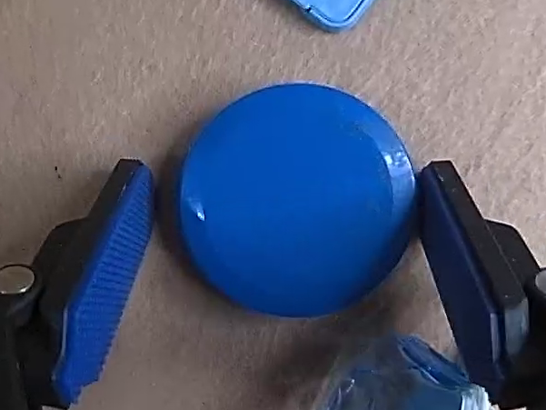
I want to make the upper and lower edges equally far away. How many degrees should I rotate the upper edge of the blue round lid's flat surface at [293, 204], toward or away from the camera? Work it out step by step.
Normal (right, down, forward): (-0.02, 0.03, -1.00)
Result: turn it 2 degrees away from the camera
